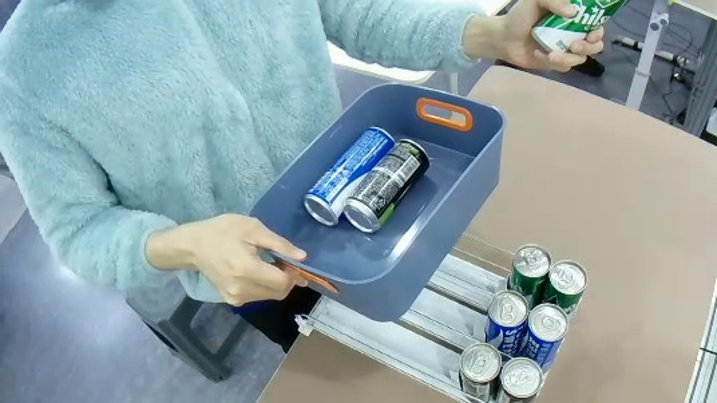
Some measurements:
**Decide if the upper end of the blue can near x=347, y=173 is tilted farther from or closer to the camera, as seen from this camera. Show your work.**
Ends: upper x=384, y=130; lower x=312, y=216
Axis, lower to upper (right, down, forward): (0.56, -0.71, 0.43)
Result: Farther

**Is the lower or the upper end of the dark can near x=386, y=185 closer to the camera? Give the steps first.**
Ends: upper x=420, y=146; lower x=353, y=225
Axis, lower to upper (right, down, forward): (0.58, -0.70, 0.41)
Result: Lower

